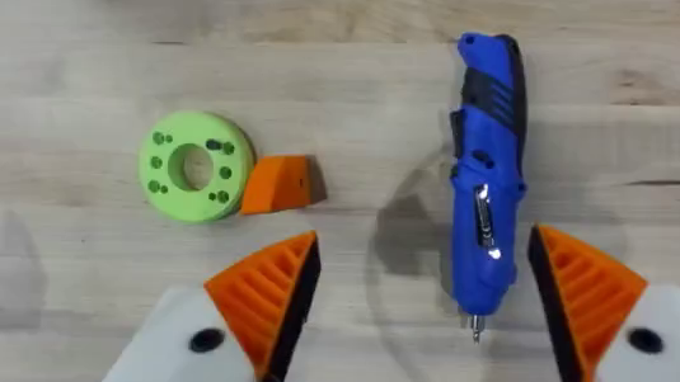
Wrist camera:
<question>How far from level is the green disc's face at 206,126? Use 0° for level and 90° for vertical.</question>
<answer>0 degrees</answer>
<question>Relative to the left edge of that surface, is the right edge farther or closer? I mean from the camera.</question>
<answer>closer</answer>
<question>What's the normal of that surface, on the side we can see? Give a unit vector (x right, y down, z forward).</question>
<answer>(-0.24, 0.03, -0.97)</answer>
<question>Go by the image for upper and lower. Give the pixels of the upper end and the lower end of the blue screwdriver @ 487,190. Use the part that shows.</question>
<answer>496,33 and 478,341</answer>
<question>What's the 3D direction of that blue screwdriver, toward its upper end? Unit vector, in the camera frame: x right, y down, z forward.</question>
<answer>(0.05, -1.00, 0.01)</answer>
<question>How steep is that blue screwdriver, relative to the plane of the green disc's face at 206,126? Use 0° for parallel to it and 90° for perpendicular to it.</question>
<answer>3 degrees</answer>
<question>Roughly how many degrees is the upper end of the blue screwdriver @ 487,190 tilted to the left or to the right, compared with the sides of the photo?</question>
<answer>right by 3 degrees</answer>
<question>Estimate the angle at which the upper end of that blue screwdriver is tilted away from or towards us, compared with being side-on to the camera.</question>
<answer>away by 2 degrees</answer>
